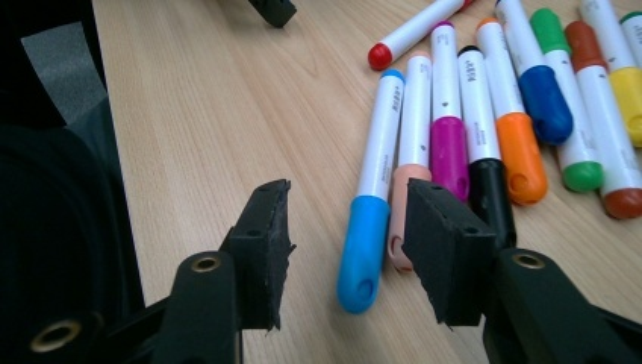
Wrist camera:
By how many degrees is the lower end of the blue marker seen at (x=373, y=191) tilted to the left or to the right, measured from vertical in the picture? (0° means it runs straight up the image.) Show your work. Ends: lower (x=353, y=313); upper (x=394, y=70)
Result: Left by 10 deg
